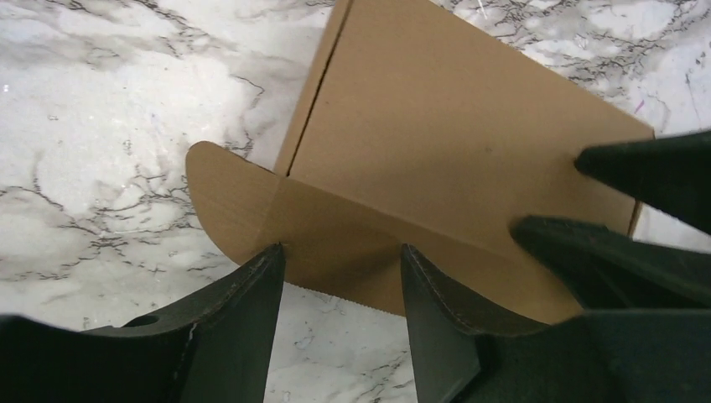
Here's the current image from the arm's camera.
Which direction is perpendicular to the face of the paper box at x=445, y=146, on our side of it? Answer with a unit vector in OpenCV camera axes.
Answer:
x=0.24, y=0.00, z=-0.97
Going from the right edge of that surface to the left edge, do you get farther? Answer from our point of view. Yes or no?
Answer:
No.
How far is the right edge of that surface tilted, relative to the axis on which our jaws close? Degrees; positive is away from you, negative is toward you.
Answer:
14
